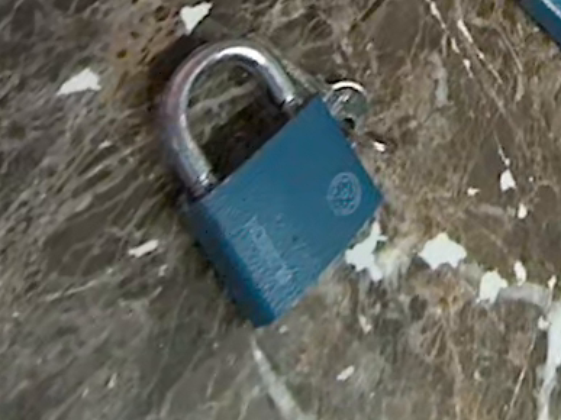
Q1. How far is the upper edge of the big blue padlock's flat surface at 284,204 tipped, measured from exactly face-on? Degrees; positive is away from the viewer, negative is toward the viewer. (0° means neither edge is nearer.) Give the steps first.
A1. Normal (right, down, forward): x=0.47, y=-0.11, z=-0.88
Result: 7

